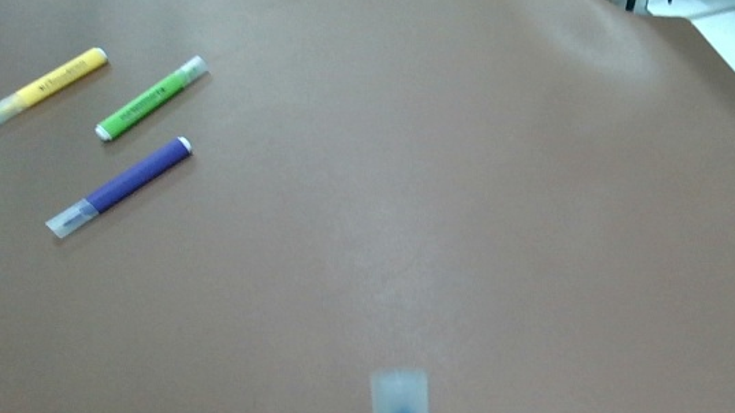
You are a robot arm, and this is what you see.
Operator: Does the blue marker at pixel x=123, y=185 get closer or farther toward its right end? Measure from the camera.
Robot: farther
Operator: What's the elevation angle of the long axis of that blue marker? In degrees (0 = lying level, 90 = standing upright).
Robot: 0°
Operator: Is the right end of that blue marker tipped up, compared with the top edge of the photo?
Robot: yes
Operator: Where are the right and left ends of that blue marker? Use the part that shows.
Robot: x=189, y=142 and x=52, y=231
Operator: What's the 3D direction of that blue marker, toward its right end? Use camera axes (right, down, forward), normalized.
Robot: (0.70, -0.58, 0.43)
